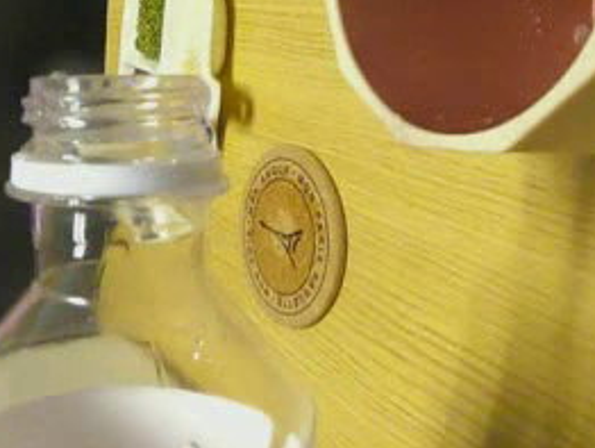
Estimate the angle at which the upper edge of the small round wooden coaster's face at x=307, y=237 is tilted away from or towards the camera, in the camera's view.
Towards by 7 degrees
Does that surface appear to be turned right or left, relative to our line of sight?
Left
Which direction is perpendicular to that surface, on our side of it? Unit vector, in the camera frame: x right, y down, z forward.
(-0.81, 0.06, -0.58)
